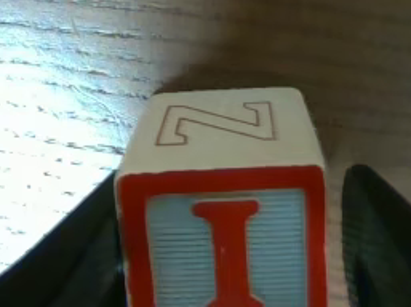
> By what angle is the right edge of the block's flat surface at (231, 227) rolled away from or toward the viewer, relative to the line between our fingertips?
Away by 1 degree
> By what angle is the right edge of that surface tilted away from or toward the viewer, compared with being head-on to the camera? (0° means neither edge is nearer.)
0 degrees
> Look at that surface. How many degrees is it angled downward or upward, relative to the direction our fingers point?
Up by 13 degrees
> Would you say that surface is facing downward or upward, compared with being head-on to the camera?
Down
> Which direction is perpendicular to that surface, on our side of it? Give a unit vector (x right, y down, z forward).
(-0.04, 0.44, -0.90)
